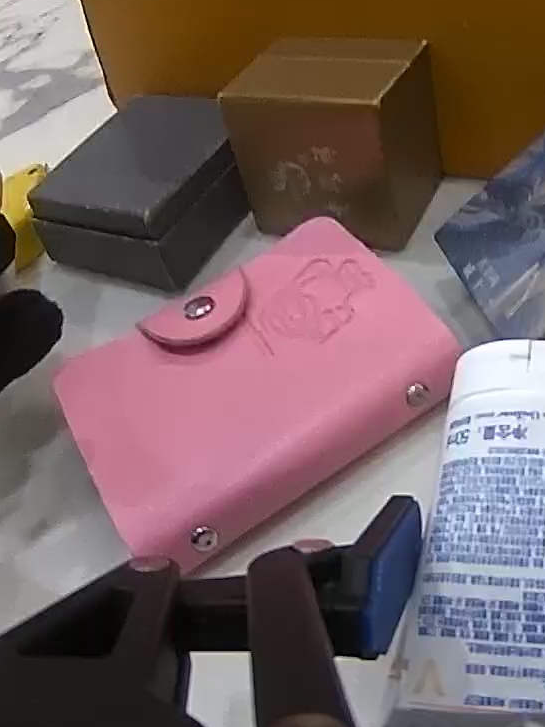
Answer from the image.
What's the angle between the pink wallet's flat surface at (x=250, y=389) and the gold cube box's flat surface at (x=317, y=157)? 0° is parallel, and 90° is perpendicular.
85°
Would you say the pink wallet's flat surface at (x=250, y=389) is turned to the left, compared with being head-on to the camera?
yes
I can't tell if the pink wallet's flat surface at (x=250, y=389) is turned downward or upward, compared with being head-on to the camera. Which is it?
up
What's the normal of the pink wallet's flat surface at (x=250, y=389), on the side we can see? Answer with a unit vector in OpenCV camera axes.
(-0.25, -0.63, -0.73)
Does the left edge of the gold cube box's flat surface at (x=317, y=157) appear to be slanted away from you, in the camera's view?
yes
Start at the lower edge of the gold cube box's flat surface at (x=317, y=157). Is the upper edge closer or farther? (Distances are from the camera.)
closer
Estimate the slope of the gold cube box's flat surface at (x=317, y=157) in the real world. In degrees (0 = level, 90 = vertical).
85°
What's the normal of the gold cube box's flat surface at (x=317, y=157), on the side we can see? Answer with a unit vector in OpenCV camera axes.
(-0.47, 0.69, -0.55)
